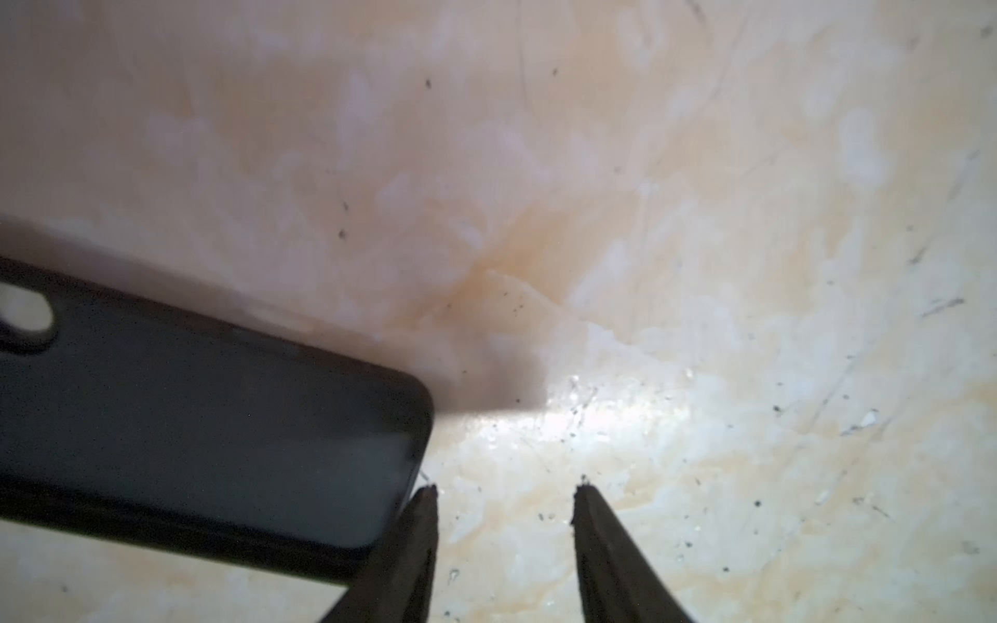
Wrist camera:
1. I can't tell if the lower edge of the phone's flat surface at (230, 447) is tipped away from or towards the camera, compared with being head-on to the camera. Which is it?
away
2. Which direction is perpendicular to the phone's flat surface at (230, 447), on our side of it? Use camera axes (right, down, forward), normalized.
[0.07, 0.27, -0.96]
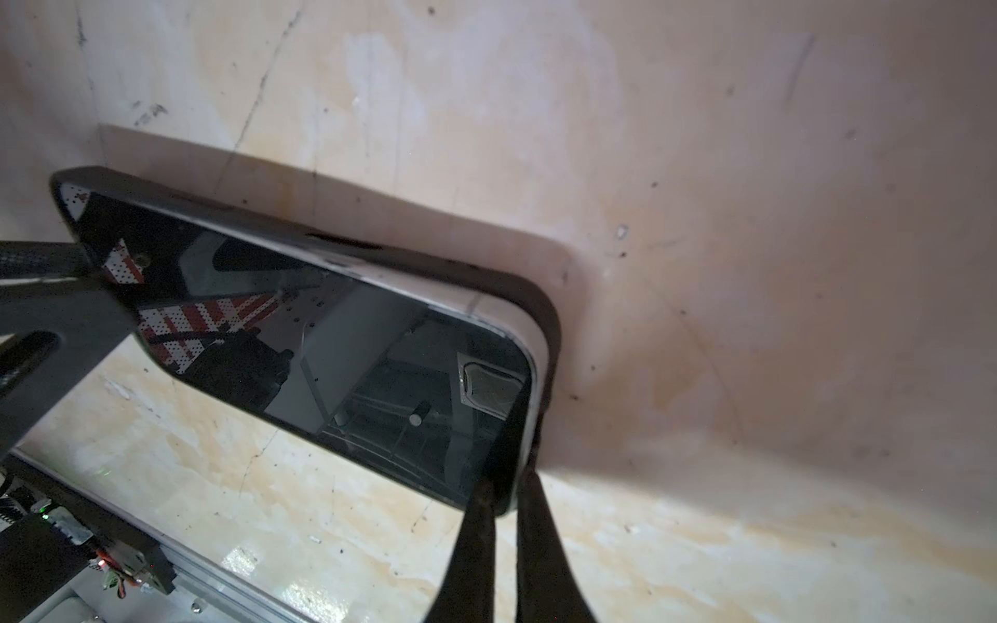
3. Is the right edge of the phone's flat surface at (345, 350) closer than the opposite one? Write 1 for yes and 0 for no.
1
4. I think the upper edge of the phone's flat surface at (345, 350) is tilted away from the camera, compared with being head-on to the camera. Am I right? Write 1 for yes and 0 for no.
0
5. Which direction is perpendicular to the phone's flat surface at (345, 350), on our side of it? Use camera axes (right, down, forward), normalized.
[-0.31, 0.48, -0.82]
